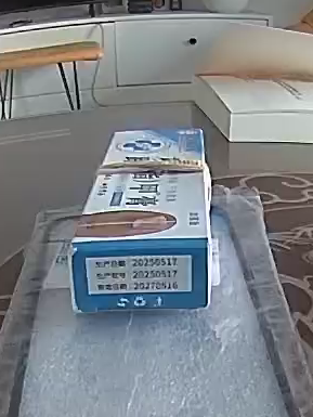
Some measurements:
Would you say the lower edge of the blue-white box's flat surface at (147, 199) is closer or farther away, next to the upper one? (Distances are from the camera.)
closer
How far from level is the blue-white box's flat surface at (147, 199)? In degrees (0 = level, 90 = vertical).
1°
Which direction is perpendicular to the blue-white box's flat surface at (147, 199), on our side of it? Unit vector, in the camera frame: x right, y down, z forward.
(-0.04, -0.93, -0.36)
